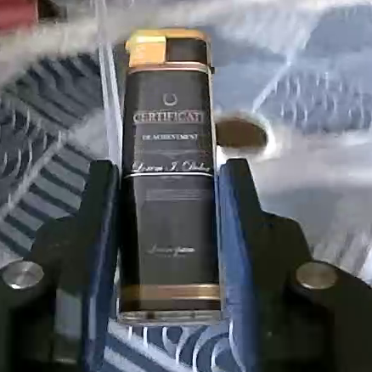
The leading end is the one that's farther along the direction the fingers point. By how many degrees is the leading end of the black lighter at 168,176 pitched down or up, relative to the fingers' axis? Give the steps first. Ends: upper 167,28; lower 170,322
Axis, lower to upper (right, down, forward): x=-0.03, y=-0.90, z=0.43
Fingers: x=-0.04, y=-0.51, z=0.86
Result: Up by 34 degrees.
